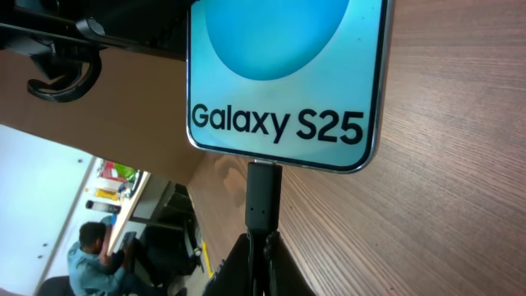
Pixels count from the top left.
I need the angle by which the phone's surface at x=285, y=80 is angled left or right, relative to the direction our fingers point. left by 32°
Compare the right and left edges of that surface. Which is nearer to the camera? right
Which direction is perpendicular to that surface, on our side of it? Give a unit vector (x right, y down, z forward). (-0.51, 0.11, -0.85)
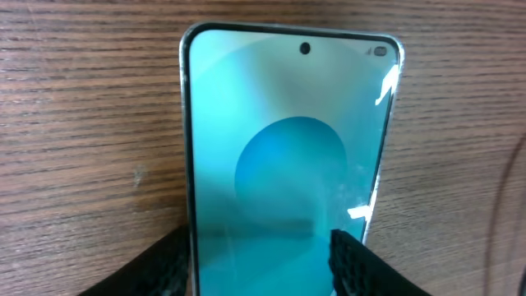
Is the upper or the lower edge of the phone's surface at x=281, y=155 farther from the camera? lower
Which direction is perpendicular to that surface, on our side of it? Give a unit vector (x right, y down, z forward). (0.25, 0.32, -0.91)
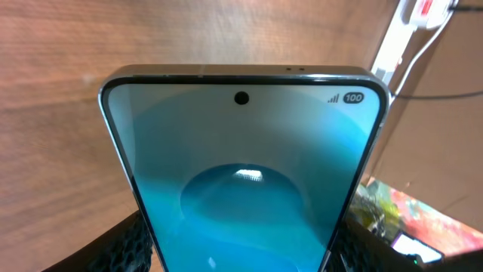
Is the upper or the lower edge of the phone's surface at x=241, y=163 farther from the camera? lower
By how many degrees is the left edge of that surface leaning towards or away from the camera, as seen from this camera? away by 2°
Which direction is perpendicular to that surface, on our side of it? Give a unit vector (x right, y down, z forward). (-0.03, 0.52, -0.86)
